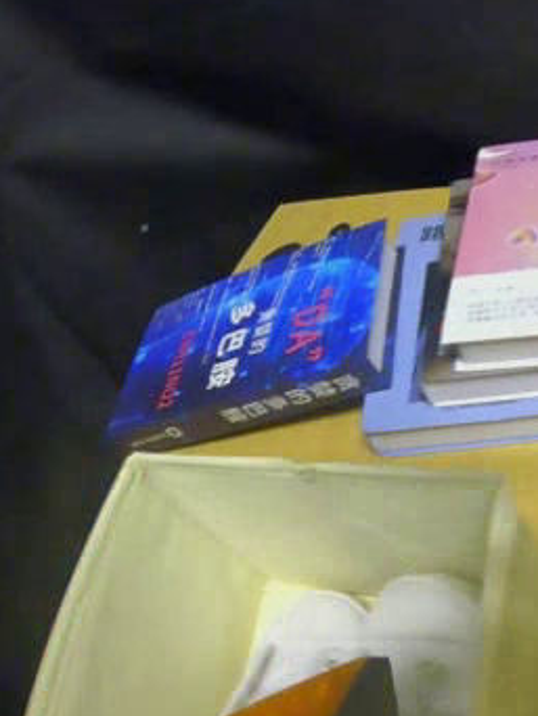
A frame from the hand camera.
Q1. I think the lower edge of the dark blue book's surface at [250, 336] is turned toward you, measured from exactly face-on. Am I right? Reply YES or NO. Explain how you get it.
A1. Normal (right, down, forward): x=-0.58, y=-0.58, z=-0.57
Result: YES

